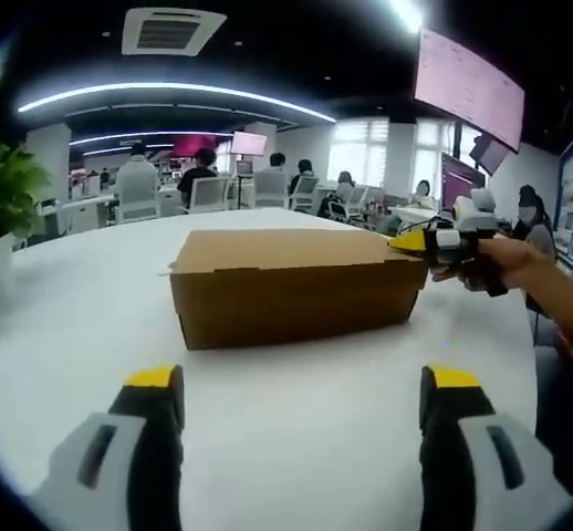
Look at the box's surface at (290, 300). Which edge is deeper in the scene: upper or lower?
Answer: lower
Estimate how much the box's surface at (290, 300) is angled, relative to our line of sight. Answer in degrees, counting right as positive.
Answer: 18
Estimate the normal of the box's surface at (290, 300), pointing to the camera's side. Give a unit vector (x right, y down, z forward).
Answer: [0.25, 0.41, -0.88]
